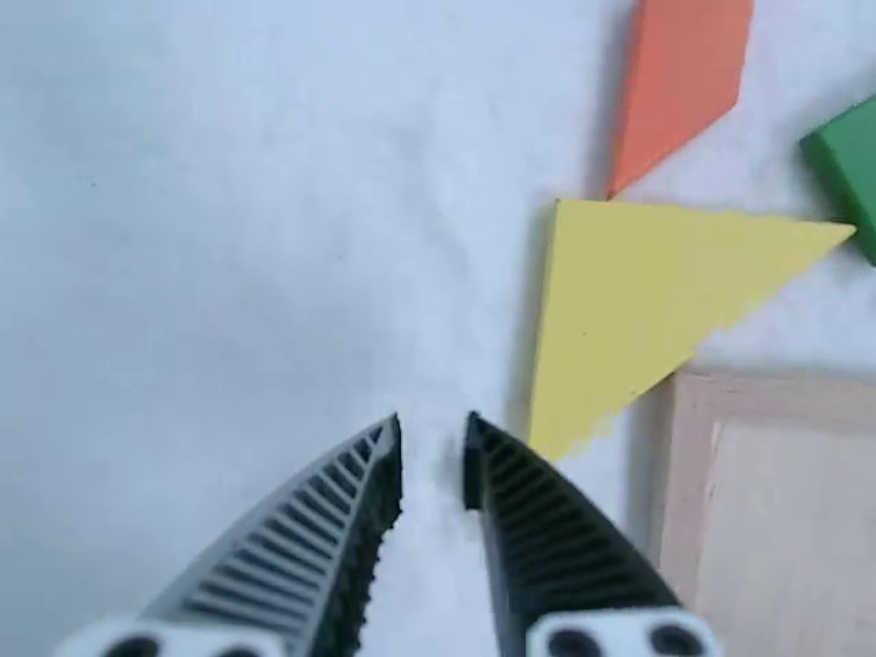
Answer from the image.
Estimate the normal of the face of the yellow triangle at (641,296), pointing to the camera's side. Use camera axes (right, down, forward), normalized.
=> (-0.07, 0.08, -0.99)
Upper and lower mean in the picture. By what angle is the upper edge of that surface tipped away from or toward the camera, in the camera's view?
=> 2° toward.
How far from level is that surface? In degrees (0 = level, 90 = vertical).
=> 2°.
